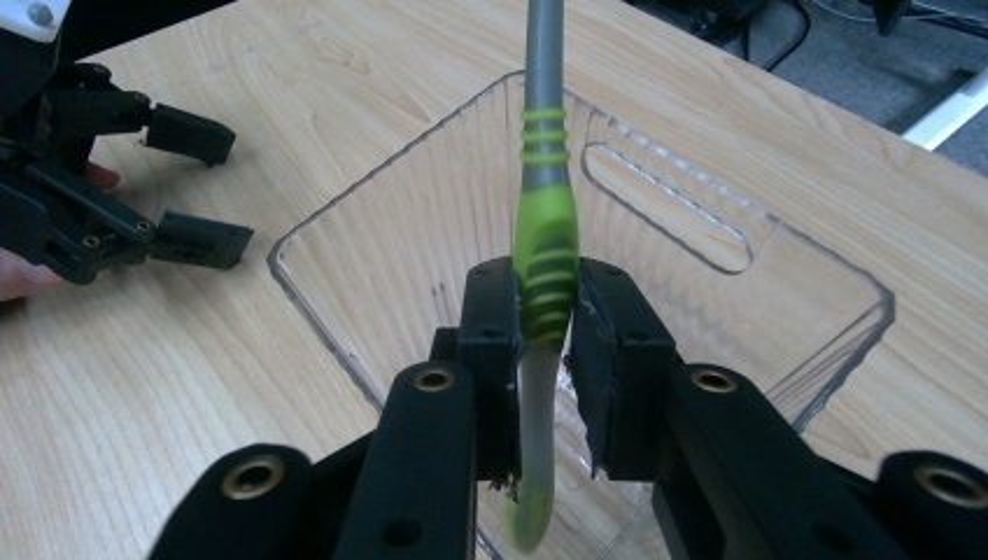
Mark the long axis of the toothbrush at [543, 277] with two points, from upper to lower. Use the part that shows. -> [547, 0] and [538, 552]
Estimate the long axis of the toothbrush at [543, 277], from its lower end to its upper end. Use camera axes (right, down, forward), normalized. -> x=0.01, y=-1.00, z=-0.09
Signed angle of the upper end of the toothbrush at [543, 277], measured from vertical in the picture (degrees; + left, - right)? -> -1
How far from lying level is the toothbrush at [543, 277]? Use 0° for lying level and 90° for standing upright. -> 40 deg.
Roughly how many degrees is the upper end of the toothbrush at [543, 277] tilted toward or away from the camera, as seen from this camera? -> Toward by 7 deg.
